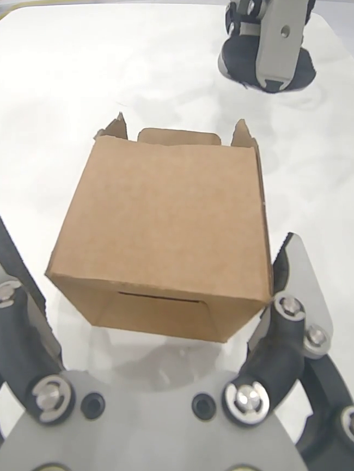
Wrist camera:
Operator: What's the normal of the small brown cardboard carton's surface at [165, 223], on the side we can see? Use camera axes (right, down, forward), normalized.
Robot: [0.04, -0.56, -0.83]
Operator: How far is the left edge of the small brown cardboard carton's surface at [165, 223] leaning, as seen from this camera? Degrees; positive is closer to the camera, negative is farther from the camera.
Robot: 0
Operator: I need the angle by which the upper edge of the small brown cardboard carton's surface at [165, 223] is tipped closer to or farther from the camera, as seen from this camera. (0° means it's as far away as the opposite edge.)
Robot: Farther by 37 deg
